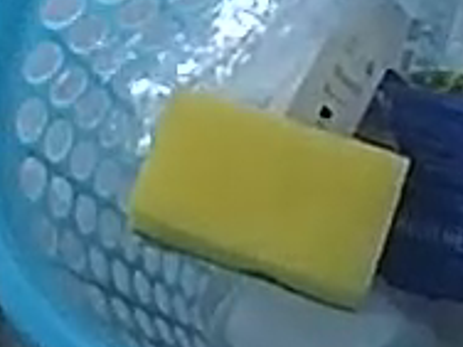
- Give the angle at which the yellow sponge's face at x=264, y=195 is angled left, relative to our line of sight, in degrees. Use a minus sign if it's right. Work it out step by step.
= Normal (right, down, forward): x=-0.05, y=-0.29, z=-0.96
Result: 2
